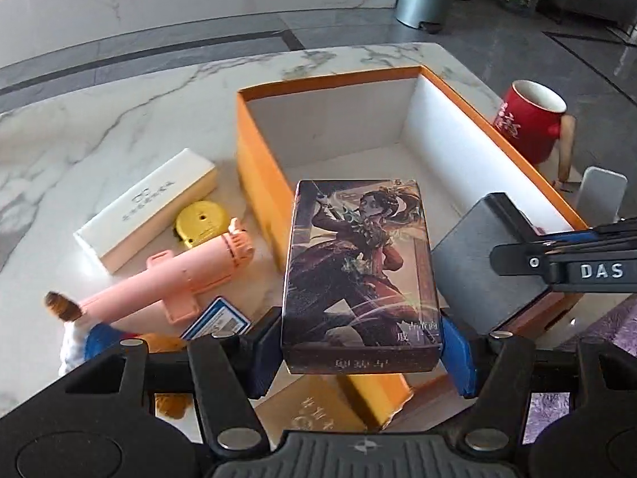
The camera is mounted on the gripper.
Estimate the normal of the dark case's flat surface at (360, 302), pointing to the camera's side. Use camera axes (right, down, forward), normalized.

(-0.07, -0.51, -0.86)

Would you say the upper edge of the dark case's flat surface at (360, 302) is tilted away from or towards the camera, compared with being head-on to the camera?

away from the camera

